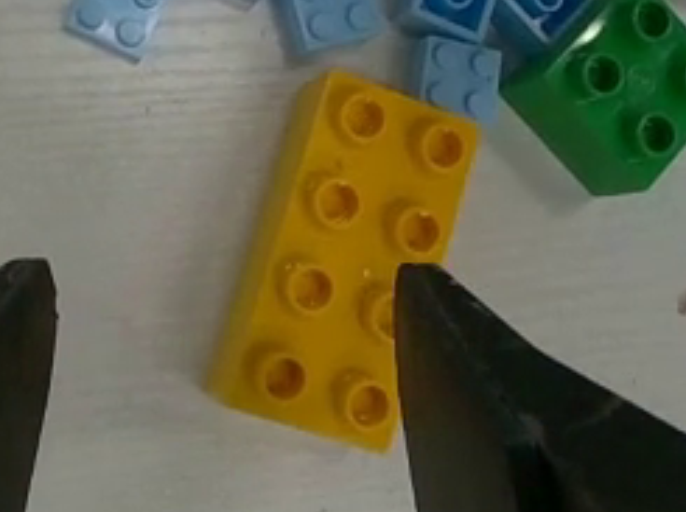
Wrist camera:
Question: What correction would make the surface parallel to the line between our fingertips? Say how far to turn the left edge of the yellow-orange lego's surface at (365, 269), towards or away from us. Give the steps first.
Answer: Normal (right, down, forward): (0.31, -0.02, -0.95)
Line between the fingertips: (1.00, -0.01, 0.05)
Result: Turn it 15° away from us

